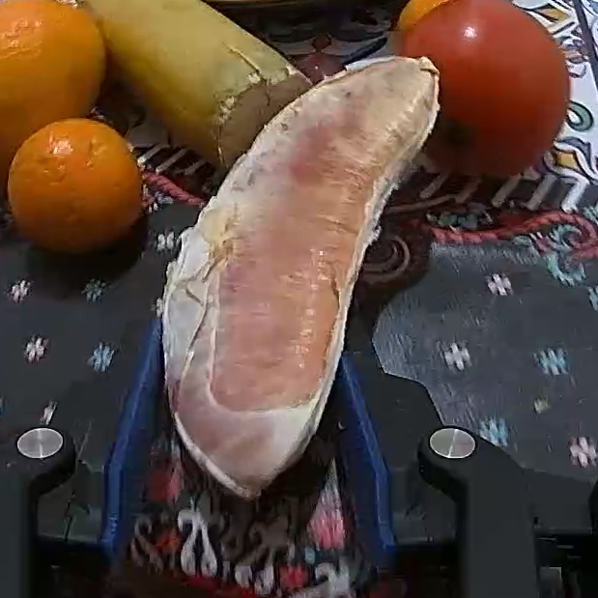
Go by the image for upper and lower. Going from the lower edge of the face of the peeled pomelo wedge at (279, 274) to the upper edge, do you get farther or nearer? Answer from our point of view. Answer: farther
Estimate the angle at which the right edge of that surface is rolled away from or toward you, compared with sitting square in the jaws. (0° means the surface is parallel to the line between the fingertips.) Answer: toward me by 16 degrees
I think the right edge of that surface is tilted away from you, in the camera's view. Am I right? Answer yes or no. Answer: no
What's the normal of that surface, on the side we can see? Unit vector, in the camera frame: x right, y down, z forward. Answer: (-0.18, -0.41, -0.89)
